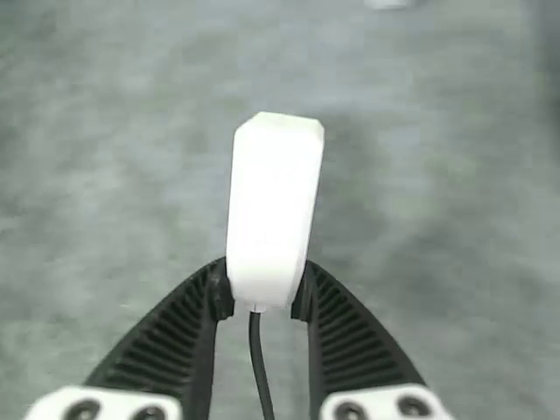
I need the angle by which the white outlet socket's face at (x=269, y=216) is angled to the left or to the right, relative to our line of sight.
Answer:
Left by 4°.
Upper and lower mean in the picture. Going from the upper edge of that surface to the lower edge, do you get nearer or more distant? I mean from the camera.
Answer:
More distant.
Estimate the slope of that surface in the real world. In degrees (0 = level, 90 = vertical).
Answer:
10°.
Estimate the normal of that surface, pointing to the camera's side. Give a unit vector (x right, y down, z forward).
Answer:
[-0.04, 0.31, -0.95]
